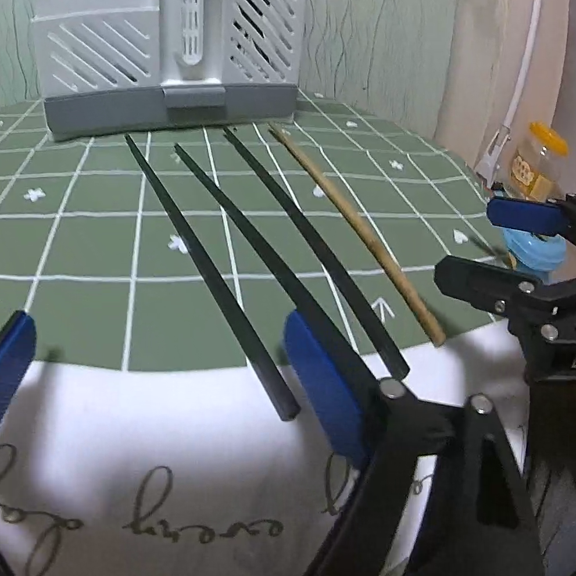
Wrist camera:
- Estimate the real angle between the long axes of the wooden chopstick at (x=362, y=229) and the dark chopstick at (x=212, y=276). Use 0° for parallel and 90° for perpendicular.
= 11 degrees
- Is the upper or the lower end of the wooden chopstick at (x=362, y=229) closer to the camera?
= the lower end
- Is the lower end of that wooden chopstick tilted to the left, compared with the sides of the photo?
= no
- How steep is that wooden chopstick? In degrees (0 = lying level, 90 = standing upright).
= 1 degree
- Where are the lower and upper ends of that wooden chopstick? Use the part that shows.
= (x=441, y=344) and (x=269, y=124)
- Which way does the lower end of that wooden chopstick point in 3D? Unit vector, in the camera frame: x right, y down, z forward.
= (0.37, 0.73, -0.58)
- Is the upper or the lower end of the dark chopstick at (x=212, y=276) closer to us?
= the lower end
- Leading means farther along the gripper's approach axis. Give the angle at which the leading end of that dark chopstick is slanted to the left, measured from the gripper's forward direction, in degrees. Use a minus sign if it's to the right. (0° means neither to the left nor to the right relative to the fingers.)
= 18
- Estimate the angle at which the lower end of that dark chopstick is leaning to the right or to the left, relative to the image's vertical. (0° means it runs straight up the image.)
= 31 degrees to the right
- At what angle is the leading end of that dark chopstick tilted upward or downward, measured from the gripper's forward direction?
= 22 degrees upward
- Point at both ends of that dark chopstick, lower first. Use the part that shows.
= (x=294, y=418) and (x=126, y=134)
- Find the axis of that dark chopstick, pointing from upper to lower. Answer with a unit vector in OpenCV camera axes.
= (0.53, 0.69, -0.49)
